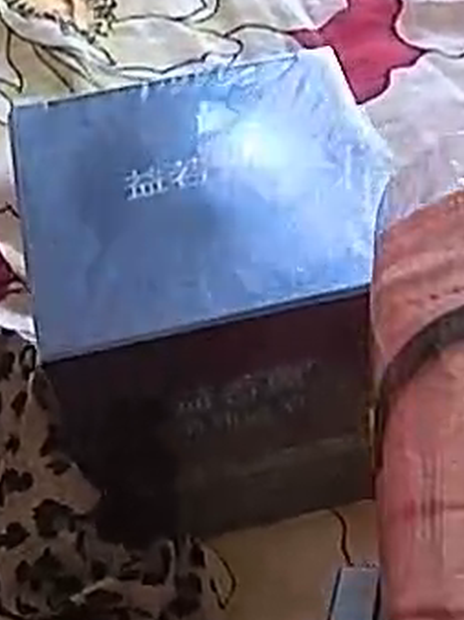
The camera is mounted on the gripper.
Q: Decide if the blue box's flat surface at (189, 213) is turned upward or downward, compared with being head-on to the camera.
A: Upward.
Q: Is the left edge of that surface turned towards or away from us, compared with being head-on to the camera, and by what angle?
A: Away from us by 7°.
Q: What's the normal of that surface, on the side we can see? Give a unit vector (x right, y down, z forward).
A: x=-0.06, y=-0.64, z=-0.76
